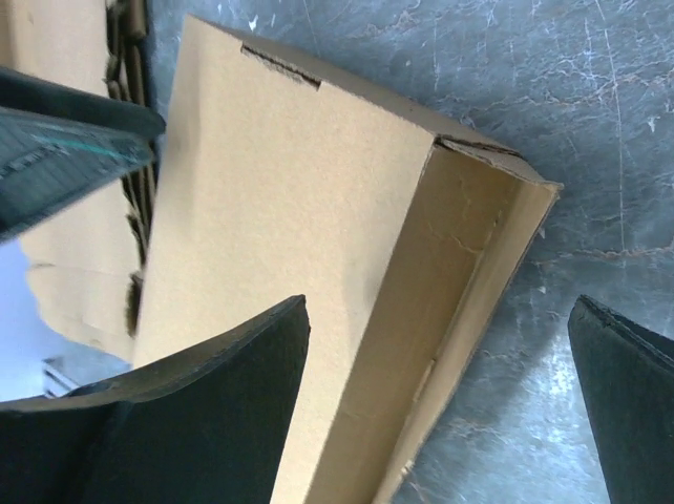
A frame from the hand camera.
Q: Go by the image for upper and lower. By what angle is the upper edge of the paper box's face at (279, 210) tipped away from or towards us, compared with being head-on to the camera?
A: 1 deg towards.
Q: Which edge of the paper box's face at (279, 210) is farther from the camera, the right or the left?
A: Left.
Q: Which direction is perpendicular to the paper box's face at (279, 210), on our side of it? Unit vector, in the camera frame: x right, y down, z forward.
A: (-0.75, 0.07, -0.66)
